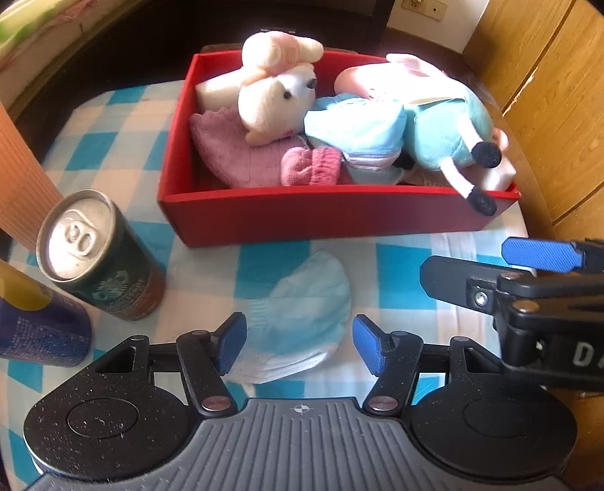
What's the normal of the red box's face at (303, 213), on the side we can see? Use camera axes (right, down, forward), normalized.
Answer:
[0.12, 0.92, -0.39]
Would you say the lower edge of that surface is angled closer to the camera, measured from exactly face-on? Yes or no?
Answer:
no
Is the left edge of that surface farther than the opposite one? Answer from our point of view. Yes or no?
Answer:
no
